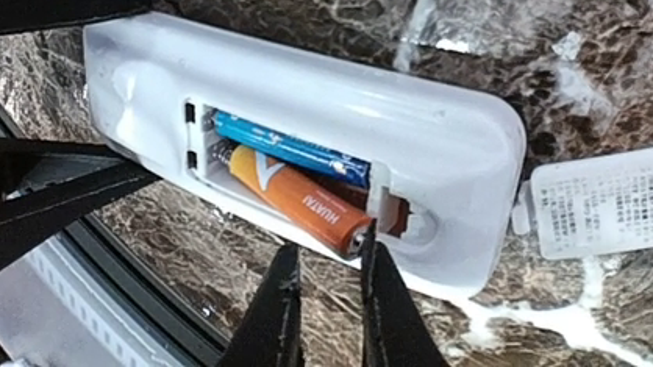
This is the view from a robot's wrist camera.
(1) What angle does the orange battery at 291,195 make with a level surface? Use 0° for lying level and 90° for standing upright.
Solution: 12 degrees.
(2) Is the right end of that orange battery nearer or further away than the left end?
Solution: Nearer.
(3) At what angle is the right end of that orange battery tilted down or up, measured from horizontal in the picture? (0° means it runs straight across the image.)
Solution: Down by 34 degrees.
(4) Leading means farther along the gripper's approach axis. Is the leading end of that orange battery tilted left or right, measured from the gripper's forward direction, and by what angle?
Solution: Left by 48 degrees.
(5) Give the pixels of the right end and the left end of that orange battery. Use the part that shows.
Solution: 364,242 and 219,145
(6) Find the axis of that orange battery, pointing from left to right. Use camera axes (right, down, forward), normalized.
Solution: x=0.74, y=0.45, z=-0.51
